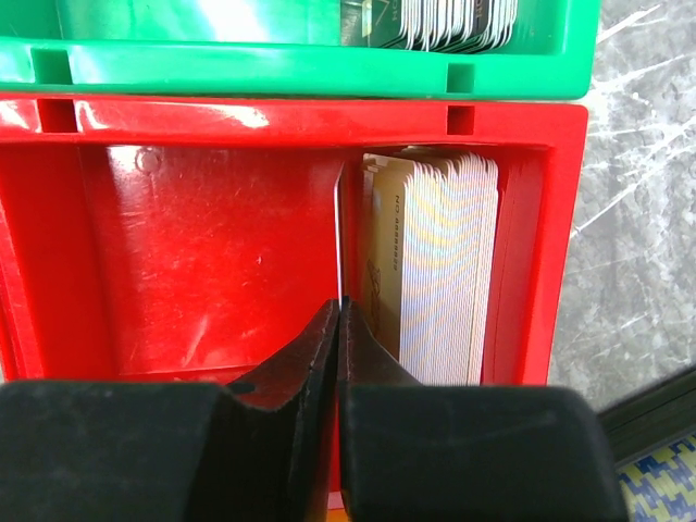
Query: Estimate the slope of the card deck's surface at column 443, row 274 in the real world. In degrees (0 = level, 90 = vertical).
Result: 1°
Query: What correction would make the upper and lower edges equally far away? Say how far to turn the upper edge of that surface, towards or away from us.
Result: turn it away from us by 19°
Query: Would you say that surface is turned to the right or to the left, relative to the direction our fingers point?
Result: to the right
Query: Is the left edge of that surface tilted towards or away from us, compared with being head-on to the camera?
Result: towards us
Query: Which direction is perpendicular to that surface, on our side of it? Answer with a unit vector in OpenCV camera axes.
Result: [0.13, 0.28, -0.95]
